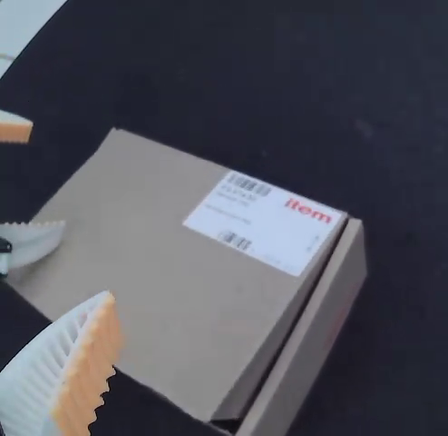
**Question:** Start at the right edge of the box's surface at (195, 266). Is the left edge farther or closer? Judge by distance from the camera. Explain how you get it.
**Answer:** Normal (right, down, forward): (-0.32, -0.45, -0.84)
Result: Farther.

